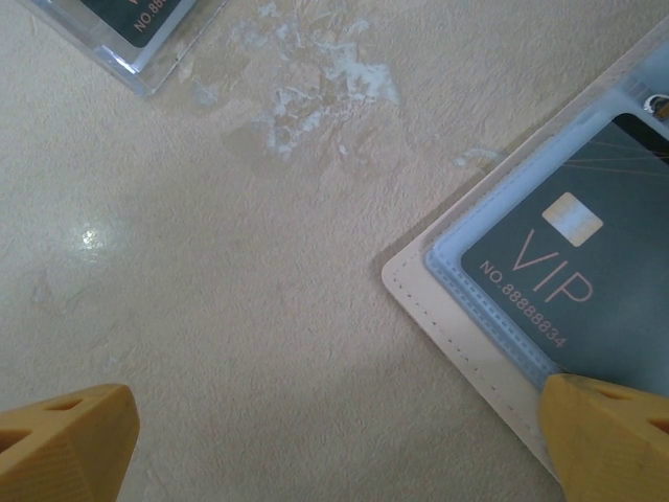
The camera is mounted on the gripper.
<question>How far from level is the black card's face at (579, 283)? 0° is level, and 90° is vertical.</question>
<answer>3°.</answer>
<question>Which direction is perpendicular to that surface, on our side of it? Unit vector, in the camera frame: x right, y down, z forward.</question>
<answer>[-0.23, -0.11, -0.97]</answer>
